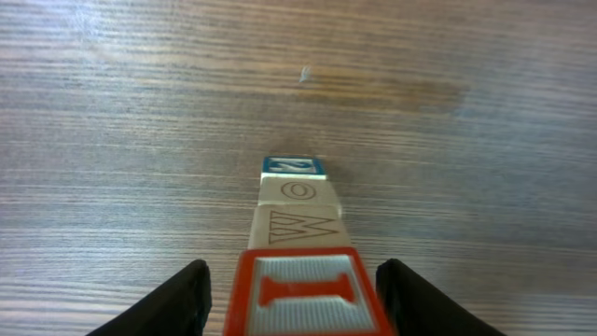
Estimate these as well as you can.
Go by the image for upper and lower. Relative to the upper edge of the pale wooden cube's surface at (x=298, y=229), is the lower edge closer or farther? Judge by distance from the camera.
closer
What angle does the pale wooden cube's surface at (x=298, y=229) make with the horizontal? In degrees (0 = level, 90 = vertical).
88°
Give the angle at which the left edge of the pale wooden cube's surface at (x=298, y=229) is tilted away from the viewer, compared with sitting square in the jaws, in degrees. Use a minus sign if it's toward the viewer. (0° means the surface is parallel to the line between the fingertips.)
-2
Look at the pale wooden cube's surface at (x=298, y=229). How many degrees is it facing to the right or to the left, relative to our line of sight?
right by 6°
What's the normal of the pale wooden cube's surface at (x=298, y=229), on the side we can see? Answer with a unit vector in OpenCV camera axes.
[0.05, -0.96, -0.27]
